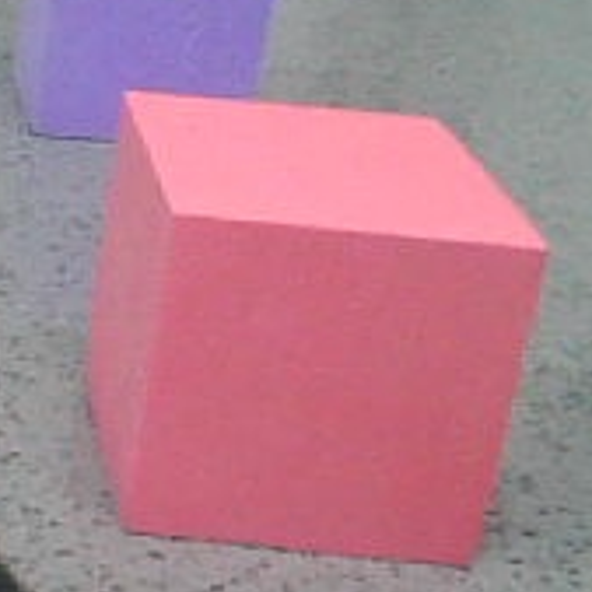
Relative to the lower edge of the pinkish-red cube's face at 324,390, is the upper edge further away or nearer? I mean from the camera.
Nearer
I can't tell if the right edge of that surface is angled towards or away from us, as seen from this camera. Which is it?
Away
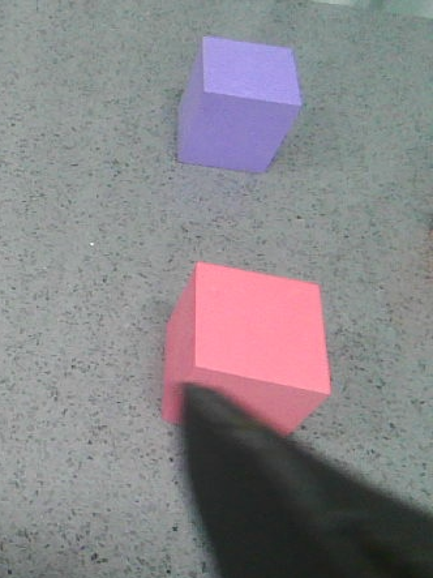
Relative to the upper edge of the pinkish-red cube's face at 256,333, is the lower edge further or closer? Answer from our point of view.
Closer
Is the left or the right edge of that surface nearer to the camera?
Left
